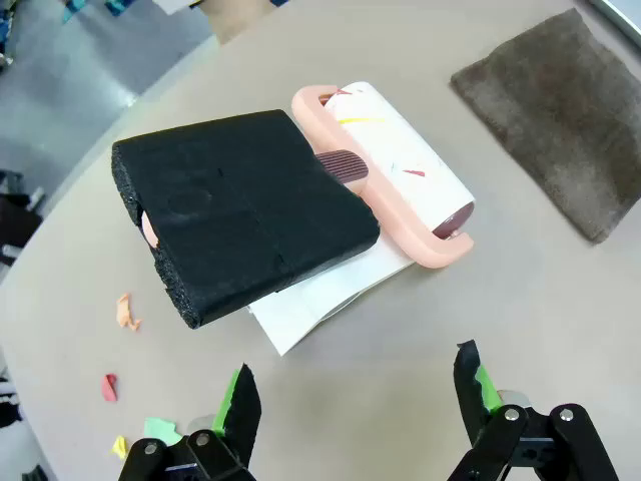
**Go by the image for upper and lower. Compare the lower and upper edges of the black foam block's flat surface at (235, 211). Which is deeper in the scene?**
upper

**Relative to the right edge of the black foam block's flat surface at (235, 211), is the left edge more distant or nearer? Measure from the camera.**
nearer

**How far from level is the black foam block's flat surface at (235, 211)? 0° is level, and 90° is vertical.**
38°

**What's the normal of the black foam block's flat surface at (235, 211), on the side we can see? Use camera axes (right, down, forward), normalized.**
(0.36, -0.50, -0.79)

